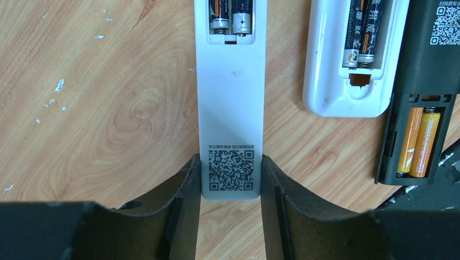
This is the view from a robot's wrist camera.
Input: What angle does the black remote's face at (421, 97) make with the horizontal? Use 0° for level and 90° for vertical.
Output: 4 deg
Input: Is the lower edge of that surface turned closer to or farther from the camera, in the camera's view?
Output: farther from the camera
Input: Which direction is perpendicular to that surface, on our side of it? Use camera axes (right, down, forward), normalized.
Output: [-0.03, 0.30, -0.95]
